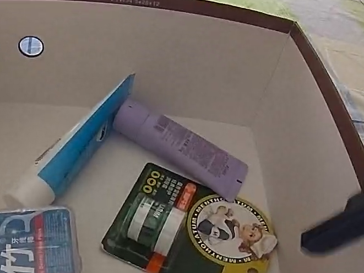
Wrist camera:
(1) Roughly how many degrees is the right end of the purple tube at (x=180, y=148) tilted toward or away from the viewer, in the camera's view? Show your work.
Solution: Ends: right (x=243, y=186); left (x=115, y=113)
Axis, left to right (right, down, forward): x=0.87, y=0.49, z=0.02
Result: 2 degrees away from the viewer
